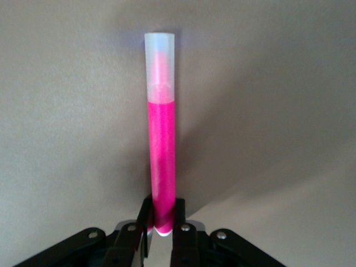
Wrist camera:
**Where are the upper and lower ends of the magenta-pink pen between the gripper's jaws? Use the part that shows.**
(160, 33) and (164, 236)

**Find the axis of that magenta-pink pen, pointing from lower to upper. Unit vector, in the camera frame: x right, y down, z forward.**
(0.01, -0.94, -0.35)

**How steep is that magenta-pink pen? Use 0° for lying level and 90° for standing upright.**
0 degrees.

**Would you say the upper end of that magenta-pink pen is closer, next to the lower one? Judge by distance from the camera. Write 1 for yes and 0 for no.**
1

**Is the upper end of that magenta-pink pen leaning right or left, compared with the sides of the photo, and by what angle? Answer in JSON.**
{"direction": "left", "degrees": 1}

